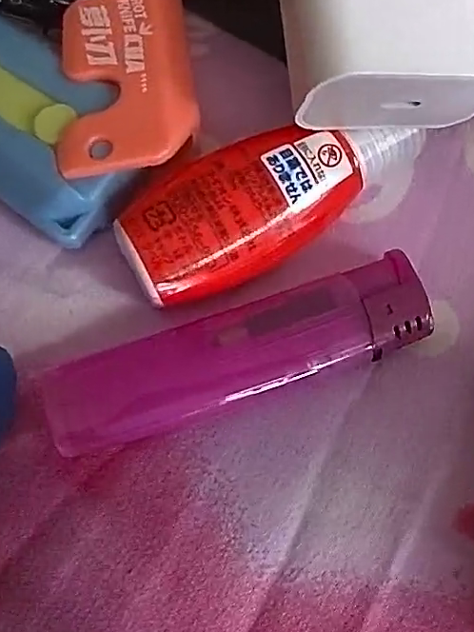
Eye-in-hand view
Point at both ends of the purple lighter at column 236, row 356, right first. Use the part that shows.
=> column 423, row 284 and column 45, row 415
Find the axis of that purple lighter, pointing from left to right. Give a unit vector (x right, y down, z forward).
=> x=0.94, y=-0.33, z=0.05
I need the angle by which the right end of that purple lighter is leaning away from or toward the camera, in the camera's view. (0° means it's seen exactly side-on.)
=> 2 degrees away.
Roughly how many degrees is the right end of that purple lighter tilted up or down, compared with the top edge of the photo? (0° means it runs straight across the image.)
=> 19 degrees up.
